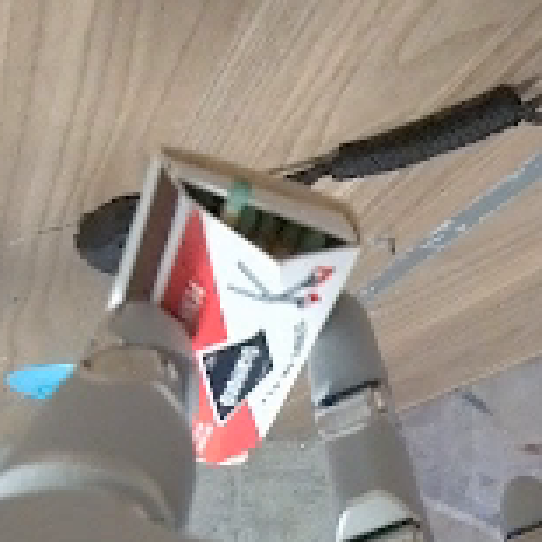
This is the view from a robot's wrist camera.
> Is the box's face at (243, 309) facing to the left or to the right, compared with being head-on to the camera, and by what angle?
Right by 7 degrees.
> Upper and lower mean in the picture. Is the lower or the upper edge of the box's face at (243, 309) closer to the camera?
Upper.
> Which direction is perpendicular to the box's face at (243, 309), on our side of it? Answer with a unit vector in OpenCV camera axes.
x=0.11, y=0.61, z=-0.79
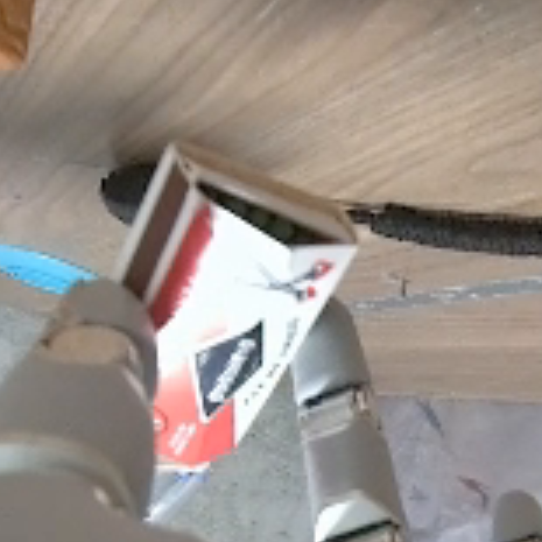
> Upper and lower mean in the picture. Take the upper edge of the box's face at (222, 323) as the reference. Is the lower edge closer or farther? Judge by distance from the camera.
Farther.
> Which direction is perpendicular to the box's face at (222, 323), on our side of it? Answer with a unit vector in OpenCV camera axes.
x=0.25, y=0.66, z=-0.71
